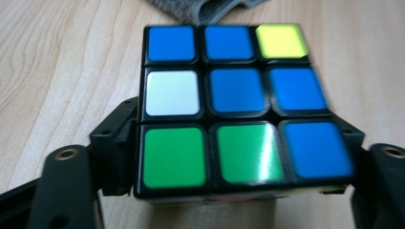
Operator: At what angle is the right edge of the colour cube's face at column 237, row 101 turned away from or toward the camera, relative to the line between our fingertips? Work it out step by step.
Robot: Normal (right, down, forward): x=0.02, y=-0.44, z=-0.90
Line between the fingertips: x=1.00, y=0.00, z=0.00
Result: away from the camera by 1°
